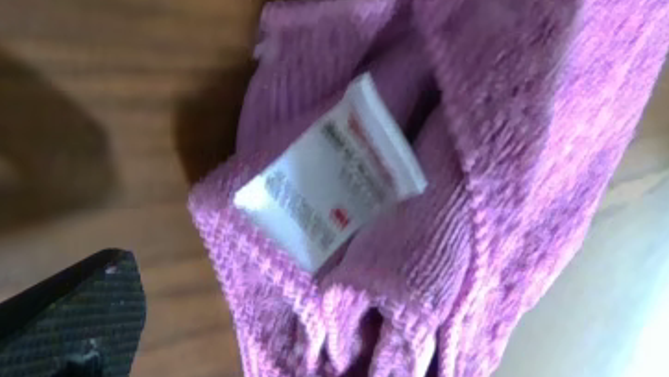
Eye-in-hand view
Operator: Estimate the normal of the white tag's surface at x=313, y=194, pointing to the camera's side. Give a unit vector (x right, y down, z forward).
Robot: [0.22, 0.27, -0.94]
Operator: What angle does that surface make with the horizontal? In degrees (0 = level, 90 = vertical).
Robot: 33°
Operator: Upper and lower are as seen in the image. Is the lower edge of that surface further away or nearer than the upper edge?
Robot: Further away
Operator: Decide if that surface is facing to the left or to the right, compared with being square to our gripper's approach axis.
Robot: To the right
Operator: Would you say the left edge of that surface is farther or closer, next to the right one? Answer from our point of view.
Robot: Closer
